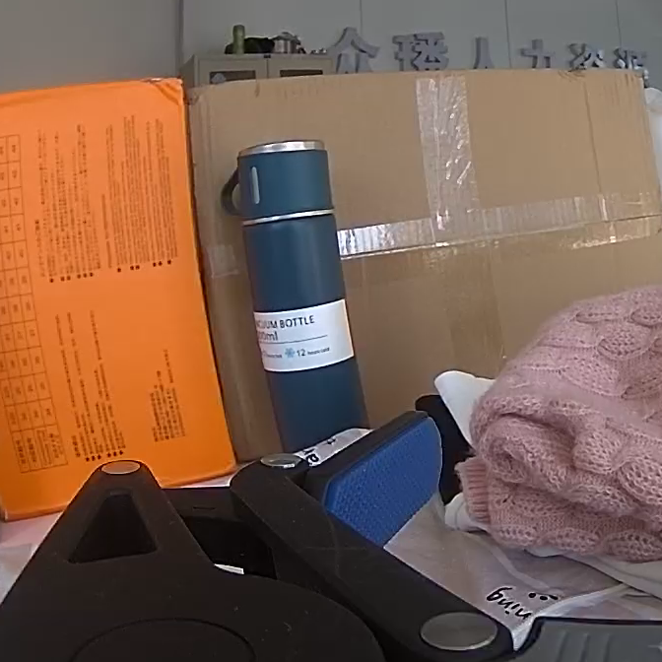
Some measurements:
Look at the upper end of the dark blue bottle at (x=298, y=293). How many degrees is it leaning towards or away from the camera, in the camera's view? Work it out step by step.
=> Ends: upper (x=278, y=142); lower (x=328, y=444)
Axis, lower to upper (right, down, forward): (-0.17, -0.98, -0.11)
Result: towards by 3 degrees
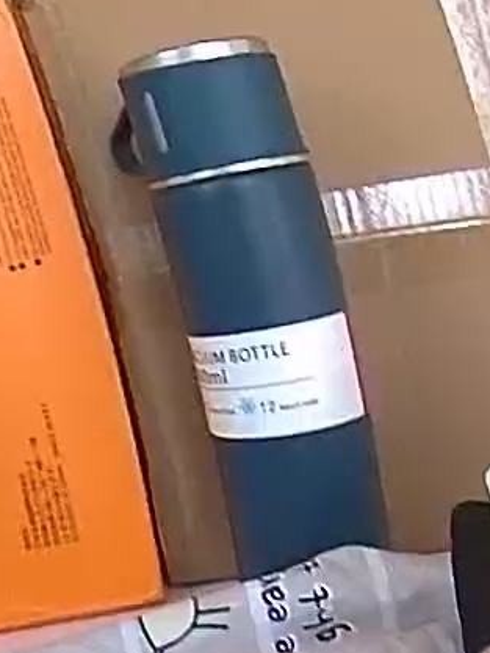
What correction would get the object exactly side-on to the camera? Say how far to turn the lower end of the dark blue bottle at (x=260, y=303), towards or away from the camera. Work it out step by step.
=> Ends: lower (x=319, y=567); upper (x=177, y=45)
Axis, upper to lower (right, down, forward): (0.23, 0.97, 0.07)
Result: turn it towards the camera by 3 degrees
